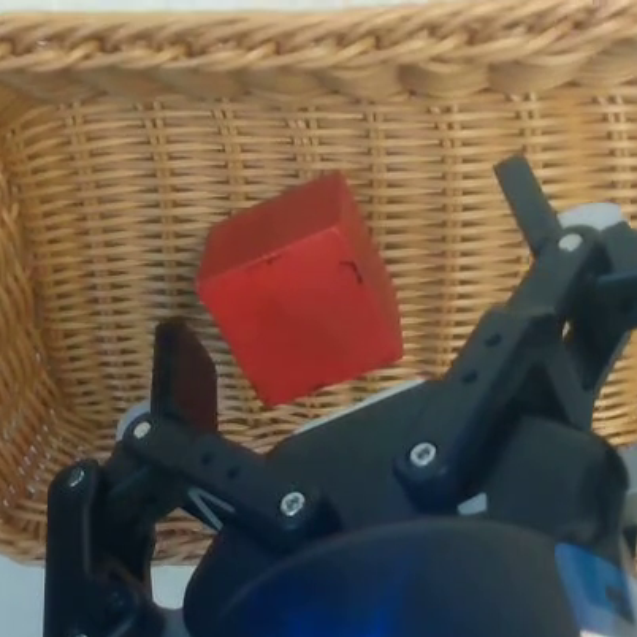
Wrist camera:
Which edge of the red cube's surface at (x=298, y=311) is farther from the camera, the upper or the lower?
lower
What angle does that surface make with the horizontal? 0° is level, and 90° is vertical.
4 degrees
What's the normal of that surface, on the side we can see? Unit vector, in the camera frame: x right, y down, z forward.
[-0.01, 0.48, -0.88]
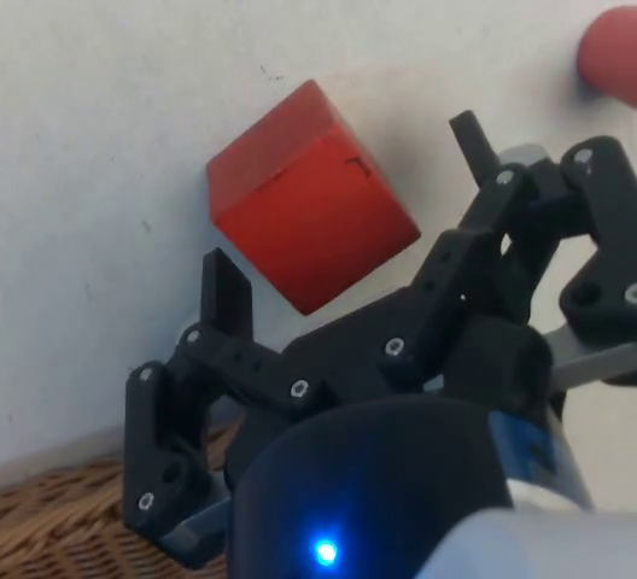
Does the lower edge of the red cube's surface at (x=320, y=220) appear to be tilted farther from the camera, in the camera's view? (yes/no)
yes
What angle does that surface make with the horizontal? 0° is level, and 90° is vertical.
2 degrees
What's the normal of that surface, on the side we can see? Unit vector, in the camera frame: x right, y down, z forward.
[0.13, 0.51, -0.85]
